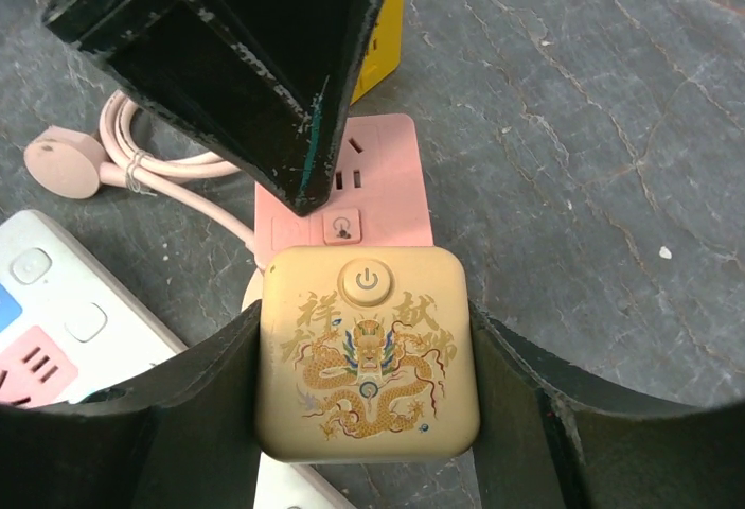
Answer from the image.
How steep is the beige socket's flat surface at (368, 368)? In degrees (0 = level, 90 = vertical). 4 degrees
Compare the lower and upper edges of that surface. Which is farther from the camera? Upper
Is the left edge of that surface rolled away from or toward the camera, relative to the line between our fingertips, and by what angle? 4 degrees toward
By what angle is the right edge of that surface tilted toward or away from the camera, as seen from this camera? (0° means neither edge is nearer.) 3 degrees away
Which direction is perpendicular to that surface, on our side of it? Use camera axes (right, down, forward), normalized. x=0.06, y=-0.41, z=-0.91
